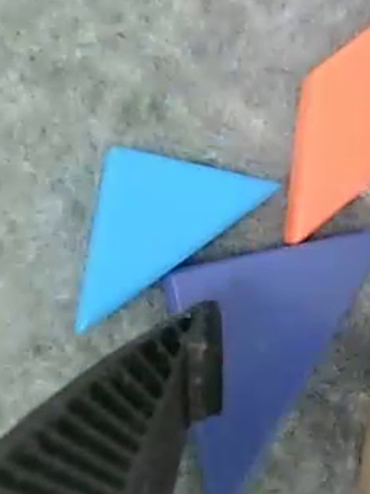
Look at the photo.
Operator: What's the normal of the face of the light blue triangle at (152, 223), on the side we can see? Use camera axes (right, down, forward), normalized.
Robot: [0.17, 0.03, -0.98]
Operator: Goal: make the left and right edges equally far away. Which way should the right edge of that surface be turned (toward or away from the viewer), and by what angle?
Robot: turn it 8 degrees toward the viewer
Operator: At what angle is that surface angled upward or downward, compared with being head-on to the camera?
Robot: 0 degrees
